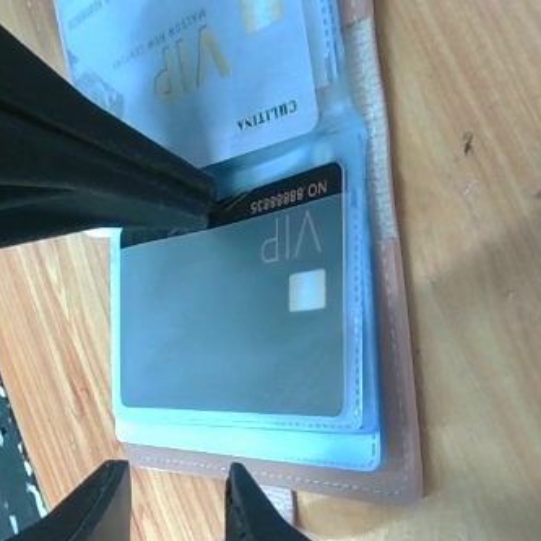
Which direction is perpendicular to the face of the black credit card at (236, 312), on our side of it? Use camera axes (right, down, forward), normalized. (-0.67, 0.00, -0.74)
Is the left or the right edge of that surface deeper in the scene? The left edge
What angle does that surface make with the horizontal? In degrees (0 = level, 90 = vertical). 6°
